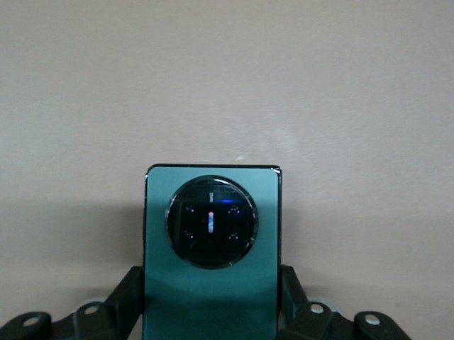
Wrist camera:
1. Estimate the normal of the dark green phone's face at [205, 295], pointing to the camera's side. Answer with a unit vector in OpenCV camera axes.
[-0.02, 0.03, -1.00]
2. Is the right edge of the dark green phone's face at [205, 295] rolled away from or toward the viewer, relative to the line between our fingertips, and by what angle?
0 degrees
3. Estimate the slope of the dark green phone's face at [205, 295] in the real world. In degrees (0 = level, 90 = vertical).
5 degrees
